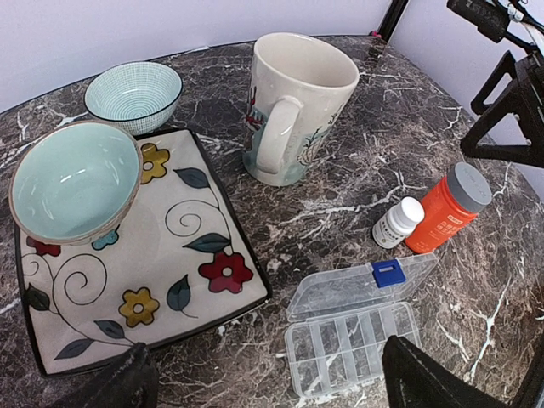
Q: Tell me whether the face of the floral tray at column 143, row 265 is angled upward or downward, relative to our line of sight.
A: upward
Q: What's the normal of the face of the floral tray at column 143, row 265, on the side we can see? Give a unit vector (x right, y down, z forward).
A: x=0.20, y=-0.54, z=-0.82
